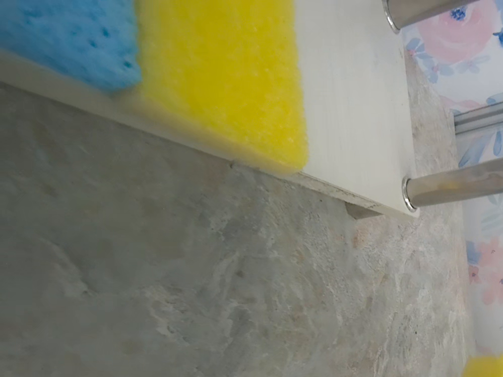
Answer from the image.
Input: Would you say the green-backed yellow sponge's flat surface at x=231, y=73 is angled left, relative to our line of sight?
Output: No
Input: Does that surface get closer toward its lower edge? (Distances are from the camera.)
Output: Yes
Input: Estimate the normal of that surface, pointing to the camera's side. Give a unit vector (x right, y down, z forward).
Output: [0.64, -0.23, -0.73]
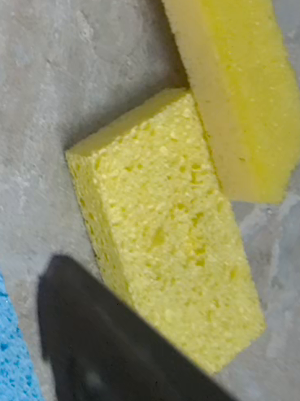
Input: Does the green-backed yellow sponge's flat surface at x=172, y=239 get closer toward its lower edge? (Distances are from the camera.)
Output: No
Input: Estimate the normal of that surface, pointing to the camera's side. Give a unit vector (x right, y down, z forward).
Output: [0.78, 0.20, -0.59]
